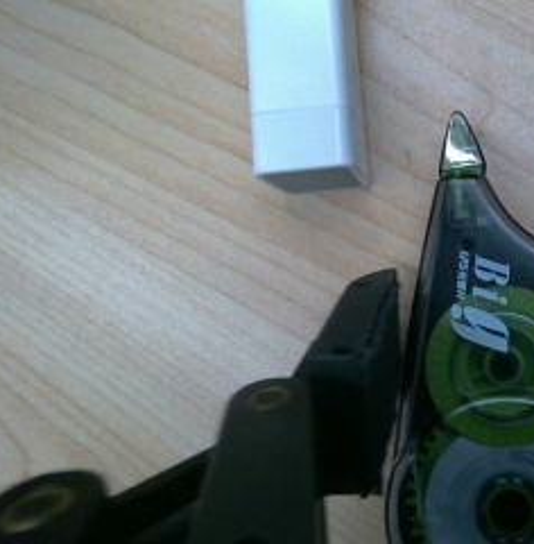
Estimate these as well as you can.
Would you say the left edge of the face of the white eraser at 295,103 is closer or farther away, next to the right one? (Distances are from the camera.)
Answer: Farther away
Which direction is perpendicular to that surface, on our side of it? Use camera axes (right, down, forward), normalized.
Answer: [-0.36, -0.07, -0.93]
